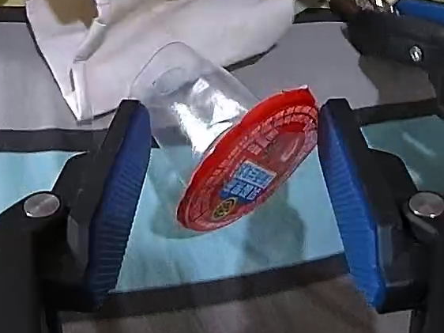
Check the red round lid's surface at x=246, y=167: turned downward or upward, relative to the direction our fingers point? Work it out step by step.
Normal (right, down, forward): [0.58, 0.68, -0.45]
Fingers: [0.01, -0.60, 0.80]
Result: Down.
